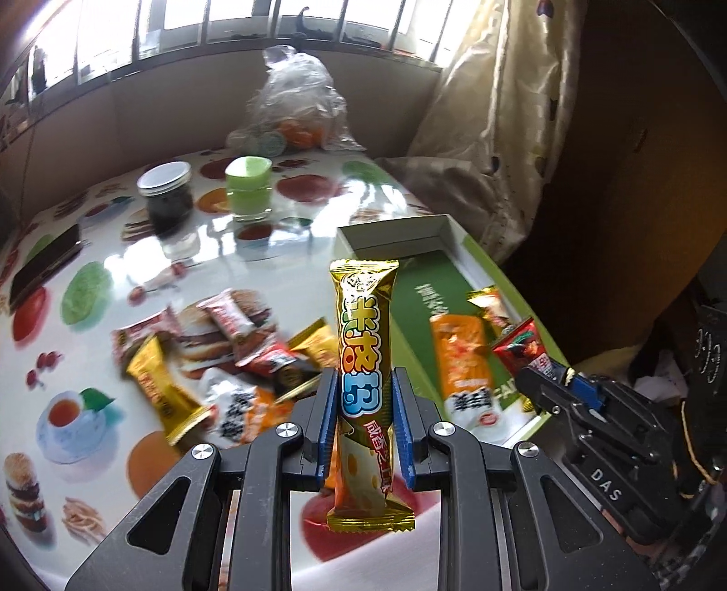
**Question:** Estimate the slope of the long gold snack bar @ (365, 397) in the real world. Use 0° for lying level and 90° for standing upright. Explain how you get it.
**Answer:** Ends: lower (365, 532); upper (364, 259)
Axis, upper to lower (right, down, forward): (0.00, 0.88, -0.47)
Up: (0.18, -0.63, -0.75)
Result: 12 degrees

